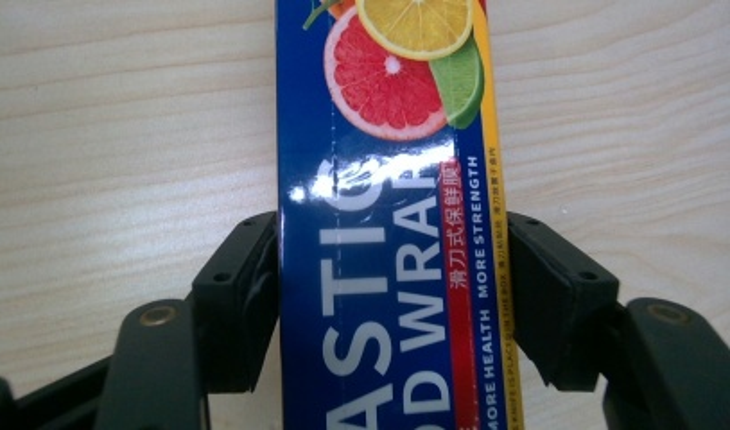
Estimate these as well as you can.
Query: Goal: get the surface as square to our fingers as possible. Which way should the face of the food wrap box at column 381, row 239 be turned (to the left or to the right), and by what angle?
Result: Turn it to the left by 1°.
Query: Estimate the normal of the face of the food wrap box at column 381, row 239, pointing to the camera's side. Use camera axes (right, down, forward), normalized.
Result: [0.06, -0.17, -0.98]
